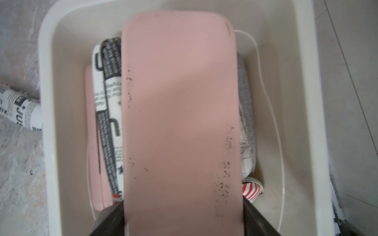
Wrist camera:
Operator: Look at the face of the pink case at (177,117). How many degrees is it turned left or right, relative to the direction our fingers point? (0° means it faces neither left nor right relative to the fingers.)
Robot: 5° right.
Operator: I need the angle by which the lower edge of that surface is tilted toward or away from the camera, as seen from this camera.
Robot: 5° toward the camera.
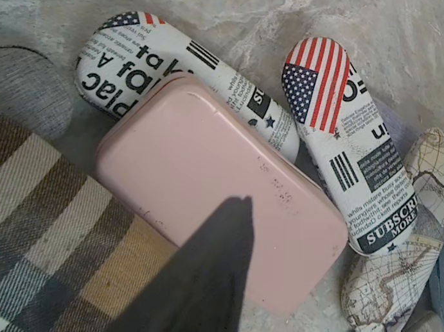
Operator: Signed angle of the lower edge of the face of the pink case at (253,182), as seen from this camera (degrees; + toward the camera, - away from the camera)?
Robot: -25
